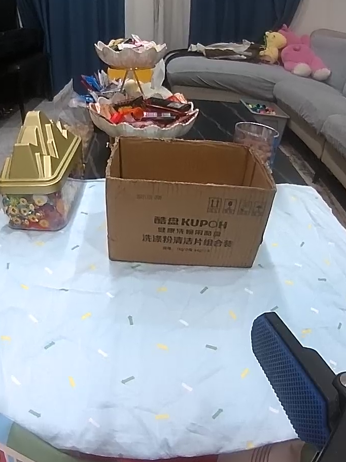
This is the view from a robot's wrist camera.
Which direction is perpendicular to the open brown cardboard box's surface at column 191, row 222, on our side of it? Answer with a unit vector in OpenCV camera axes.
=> (0.00, 0.64, -0.77)
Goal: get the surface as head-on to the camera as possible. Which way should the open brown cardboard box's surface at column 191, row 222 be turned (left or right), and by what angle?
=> turn it left by 3 degrees
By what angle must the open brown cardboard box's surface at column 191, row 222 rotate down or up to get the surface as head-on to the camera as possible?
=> turn it up by 38 degrees
